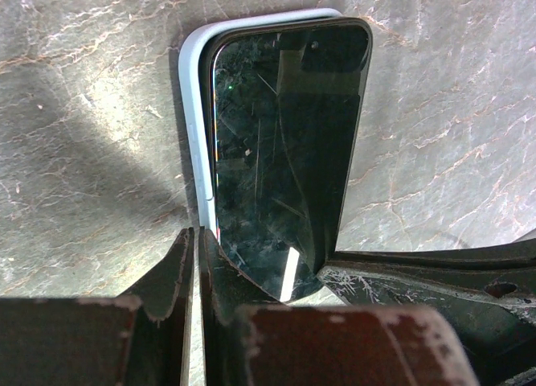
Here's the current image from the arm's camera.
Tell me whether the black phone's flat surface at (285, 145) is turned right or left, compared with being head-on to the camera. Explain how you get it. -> Normal (right, down, forward): [0.56, 0.40, -0.72]
Result: Right.
